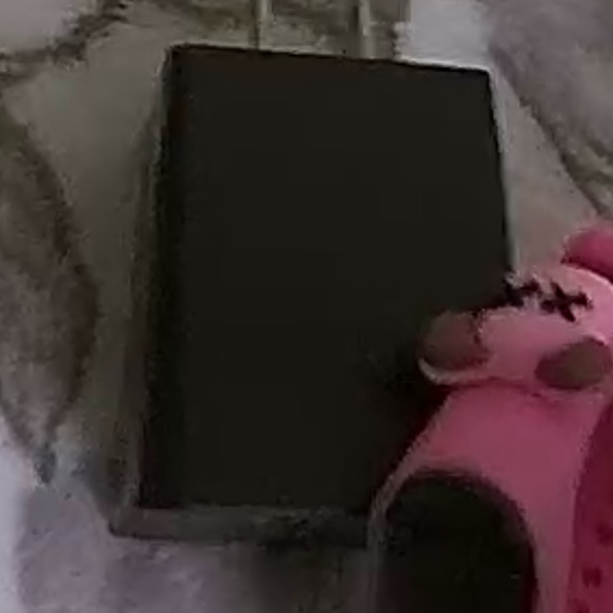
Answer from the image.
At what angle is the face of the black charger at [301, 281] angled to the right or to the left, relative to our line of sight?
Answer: Right by 12 deg.
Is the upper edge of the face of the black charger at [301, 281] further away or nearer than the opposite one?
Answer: Further away.
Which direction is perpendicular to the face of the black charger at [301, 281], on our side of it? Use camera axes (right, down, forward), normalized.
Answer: x=0.20, y=-0.27, z=-0.94
